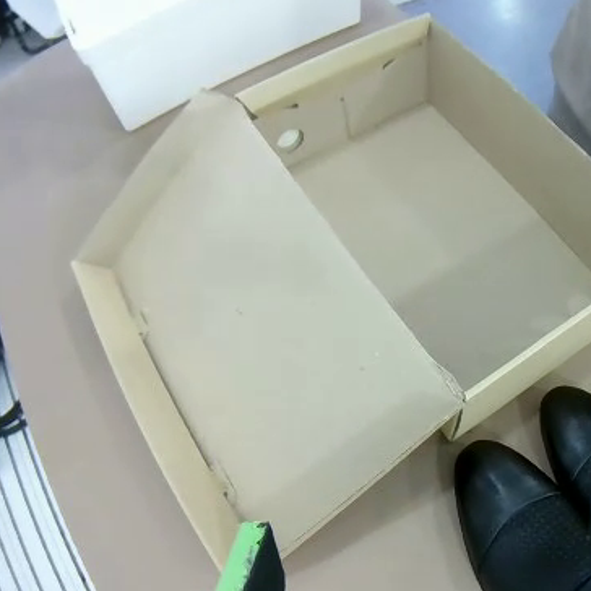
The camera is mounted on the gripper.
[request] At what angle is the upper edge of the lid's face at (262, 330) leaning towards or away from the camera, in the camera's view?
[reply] 4° away
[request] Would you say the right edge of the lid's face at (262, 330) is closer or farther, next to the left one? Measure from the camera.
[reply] closer
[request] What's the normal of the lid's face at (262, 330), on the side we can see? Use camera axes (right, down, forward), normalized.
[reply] [-0.63, -0.10, -0.77]
